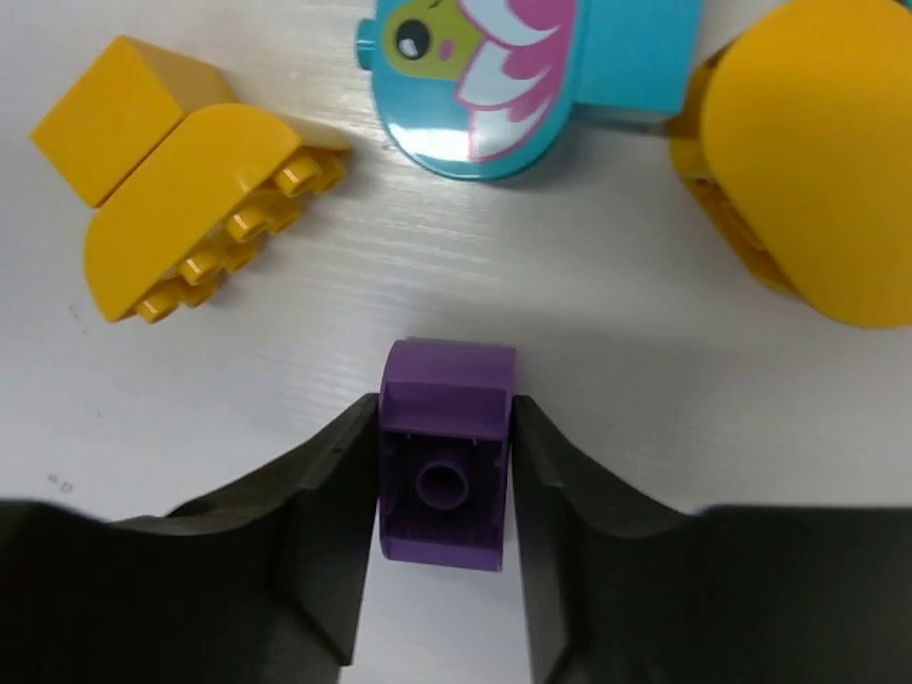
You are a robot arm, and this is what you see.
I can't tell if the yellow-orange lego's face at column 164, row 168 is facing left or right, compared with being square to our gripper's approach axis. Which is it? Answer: Left.
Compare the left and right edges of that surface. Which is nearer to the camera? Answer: The right edge.
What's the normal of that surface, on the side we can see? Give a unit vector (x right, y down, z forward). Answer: (-0.15, 0.28, -0.95)
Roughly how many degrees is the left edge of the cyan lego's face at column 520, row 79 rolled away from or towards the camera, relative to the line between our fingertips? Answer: 7° away from the camera.
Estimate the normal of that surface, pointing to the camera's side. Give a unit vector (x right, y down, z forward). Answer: (-0.15, 0.27, -0.95)
